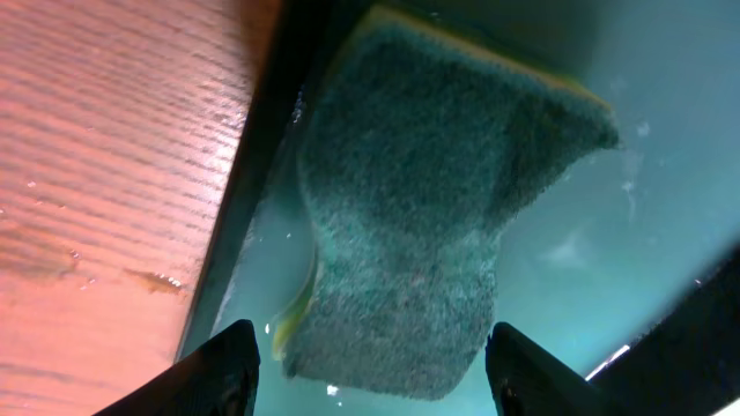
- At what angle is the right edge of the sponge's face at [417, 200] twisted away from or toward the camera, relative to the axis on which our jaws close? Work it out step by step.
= Normal (right, down, forward): x=0.04, y=0.45, z=-0.89
Line between the fingertips: x=1.00, y=0.01, z=-0.01
Result: 3° away from the camera
